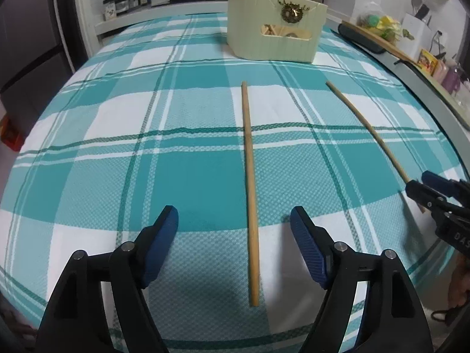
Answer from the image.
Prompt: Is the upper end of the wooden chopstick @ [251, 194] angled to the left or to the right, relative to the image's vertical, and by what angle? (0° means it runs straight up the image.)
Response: left by 3 degrees

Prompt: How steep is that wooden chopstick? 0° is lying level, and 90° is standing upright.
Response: 1 degree

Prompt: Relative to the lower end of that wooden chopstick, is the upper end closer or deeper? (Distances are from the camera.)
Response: deeper

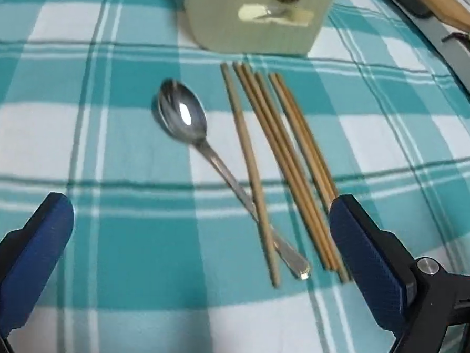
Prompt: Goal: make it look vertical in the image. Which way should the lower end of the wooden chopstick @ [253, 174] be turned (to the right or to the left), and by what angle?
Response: turn it left by 13 degrees

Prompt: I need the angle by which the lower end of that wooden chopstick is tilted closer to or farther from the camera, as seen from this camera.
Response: closer by 33 degrees

